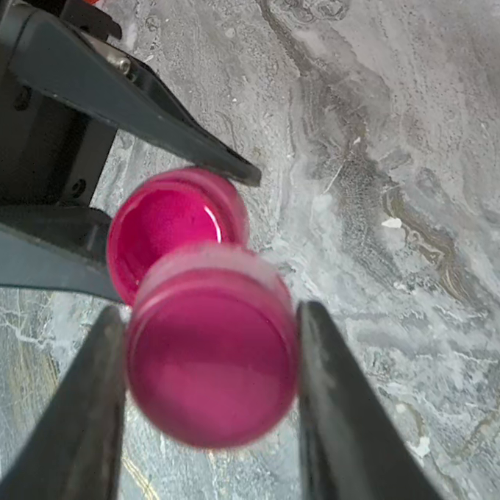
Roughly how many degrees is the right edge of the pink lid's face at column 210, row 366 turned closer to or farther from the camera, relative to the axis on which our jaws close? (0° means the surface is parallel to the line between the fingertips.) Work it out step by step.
Normal (right, down, forward): [-0.02, 0.35, -0.93]
Line between the fingertips: [1.00, 0.00, 0.06]
Result: 4° closer to the camera

